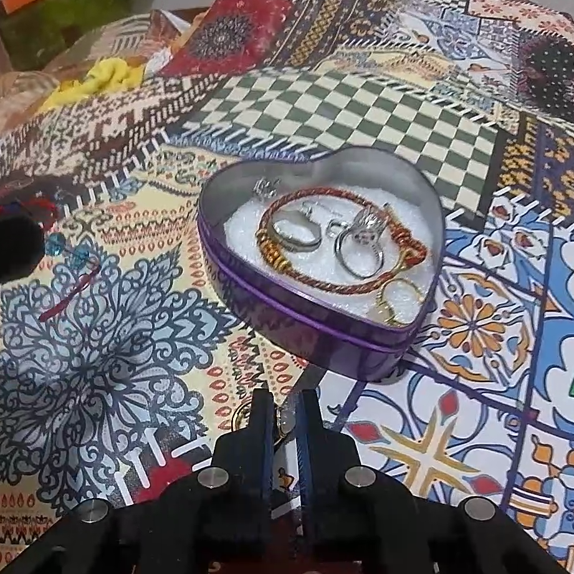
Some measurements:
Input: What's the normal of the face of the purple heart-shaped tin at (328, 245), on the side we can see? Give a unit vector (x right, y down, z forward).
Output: [0.02, -0.60, -0.80]
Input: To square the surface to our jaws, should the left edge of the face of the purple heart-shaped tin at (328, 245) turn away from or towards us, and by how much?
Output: 0 degrees
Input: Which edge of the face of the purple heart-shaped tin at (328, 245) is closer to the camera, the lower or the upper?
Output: lower
